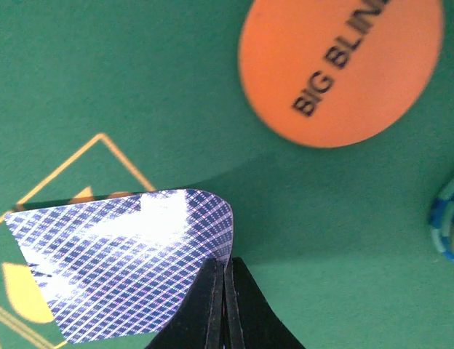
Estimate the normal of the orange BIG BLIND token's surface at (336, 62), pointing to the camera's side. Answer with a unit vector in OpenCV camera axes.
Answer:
x=-0.02, y=0.39, z=-0.92
